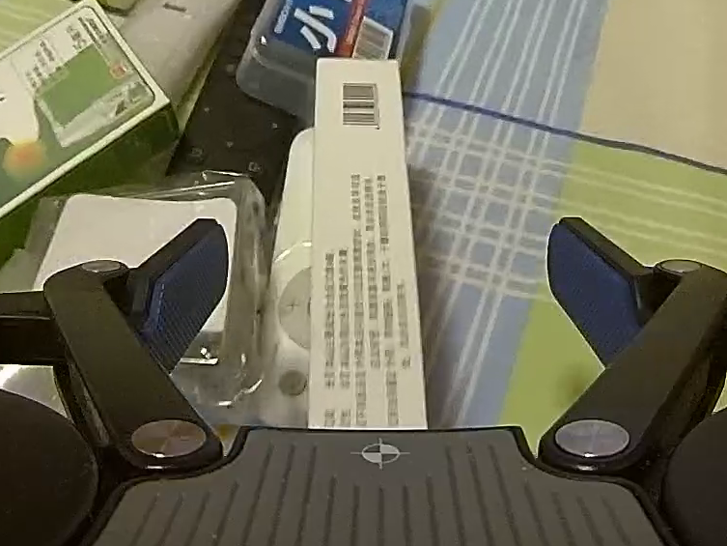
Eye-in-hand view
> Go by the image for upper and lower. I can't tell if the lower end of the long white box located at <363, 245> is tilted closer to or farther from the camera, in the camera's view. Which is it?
closer to the camera
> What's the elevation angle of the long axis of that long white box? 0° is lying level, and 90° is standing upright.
2°
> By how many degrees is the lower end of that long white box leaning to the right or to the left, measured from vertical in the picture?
3° to the right
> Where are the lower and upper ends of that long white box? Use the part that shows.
<372, 431> and <354, 58>
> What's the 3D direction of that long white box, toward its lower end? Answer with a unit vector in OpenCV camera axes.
x=0.04, y=0.86, z=-0.52
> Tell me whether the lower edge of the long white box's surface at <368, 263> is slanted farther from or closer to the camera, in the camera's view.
closer to the camera
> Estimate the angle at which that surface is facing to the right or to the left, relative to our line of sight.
0°
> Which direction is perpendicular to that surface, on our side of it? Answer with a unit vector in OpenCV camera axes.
x=0.00, y=-0.51, z=-0.86
